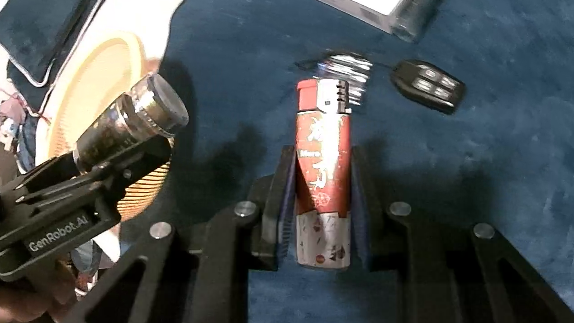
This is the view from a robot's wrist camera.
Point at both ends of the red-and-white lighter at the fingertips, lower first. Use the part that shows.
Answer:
322,268 and 322,78
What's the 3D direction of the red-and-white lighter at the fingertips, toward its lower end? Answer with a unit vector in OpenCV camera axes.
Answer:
x=-0.02, y=1.00, z=-0.04
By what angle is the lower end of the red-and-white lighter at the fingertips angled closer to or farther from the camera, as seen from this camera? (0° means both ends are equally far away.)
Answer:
0 deg
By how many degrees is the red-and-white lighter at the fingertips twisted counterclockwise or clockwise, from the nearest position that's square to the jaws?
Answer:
0 deg
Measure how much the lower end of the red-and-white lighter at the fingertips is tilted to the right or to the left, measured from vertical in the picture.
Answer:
0 deg
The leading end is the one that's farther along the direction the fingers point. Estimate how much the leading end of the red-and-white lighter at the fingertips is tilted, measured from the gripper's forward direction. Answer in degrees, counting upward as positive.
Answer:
58
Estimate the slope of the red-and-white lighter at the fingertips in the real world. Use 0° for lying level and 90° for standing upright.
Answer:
8 deg
